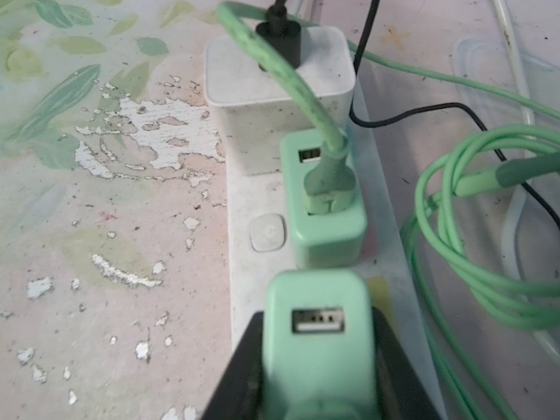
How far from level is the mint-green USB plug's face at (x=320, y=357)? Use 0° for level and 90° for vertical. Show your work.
Normal (right, down, forward): x=-0.07, y=-0.29, z=-0.96
Up: x=-0.09, y=-0.30, z=-0.95
Result: 1 degree.
